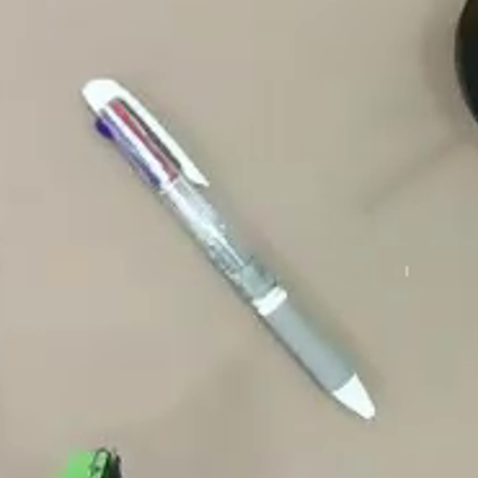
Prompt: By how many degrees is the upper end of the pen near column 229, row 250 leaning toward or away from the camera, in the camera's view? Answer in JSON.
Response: {"direction": "toward", "degrees": 6}

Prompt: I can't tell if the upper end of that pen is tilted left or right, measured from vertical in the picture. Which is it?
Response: Left

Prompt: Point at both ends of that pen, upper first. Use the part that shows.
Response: column 93, row 78 and column 369, row 420

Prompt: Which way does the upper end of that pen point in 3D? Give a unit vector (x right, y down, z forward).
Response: (-0.62, -0.78, -0.10)

